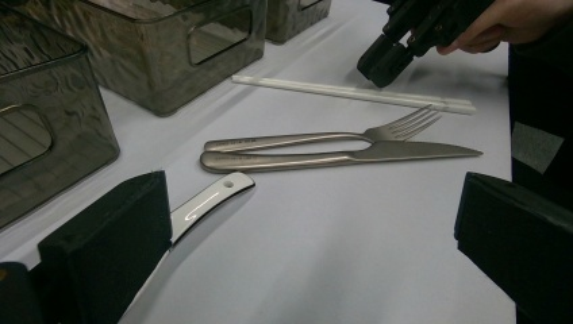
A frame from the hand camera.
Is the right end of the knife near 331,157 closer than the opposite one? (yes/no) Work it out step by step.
Ends: right 481,145; left 201,168
Axis, left to right (right, down, forward): x=0.97, y=-0.08, z=0.23
Result: no
